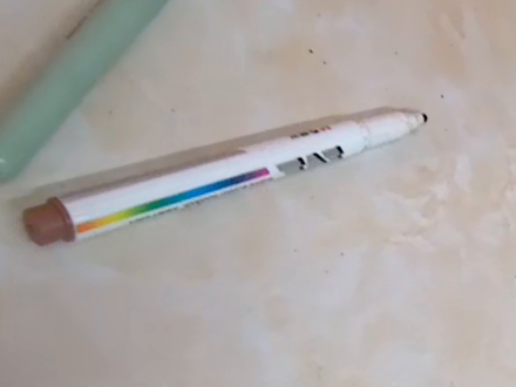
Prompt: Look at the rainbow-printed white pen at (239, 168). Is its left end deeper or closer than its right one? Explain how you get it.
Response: Ends: left (26, 231); right (425, 113)
Axis, right to left (right, down, forward): [-0.81, 0.29, -0.50]
Result: closer

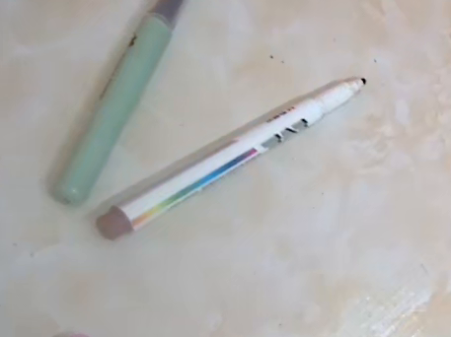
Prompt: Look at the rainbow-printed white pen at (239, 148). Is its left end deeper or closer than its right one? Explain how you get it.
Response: Ends: left (98, 228); right (364, 77)
Axis, right to left (right, down, forward): [-0.77, 0.48, -0.42]
Result: closer

